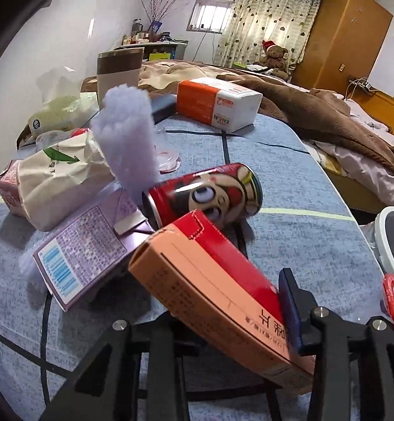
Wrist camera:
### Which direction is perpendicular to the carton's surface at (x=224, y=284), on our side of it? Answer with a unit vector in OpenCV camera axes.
x=0.60, y=-0.63, z=-0.50

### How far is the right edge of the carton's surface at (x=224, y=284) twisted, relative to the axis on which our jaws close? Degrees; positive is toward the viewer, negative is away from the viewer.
-45

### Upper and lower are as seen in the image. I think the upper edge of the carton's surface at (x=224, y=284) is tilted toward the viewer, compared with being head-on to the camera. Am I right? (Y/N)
N

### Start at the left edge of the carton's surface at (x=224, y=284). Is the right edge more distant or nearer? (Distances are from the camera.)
More distant.

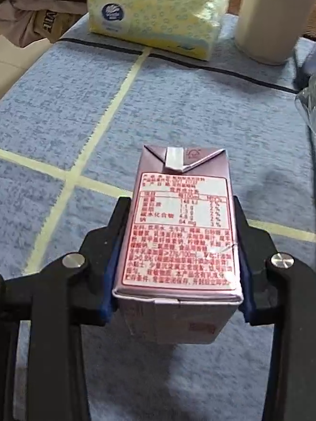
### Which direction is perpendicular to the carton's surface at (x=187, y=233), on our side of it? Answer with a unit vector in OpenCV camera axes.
x=0.00, y=-0.61, z=-0.80

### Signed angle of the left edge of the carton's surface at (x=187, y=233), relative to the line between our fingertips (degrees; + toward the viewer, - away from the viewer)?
2

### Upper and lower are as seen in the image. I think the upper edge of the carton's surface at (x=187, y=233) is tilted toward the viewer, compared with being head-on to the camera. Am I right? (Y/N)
N

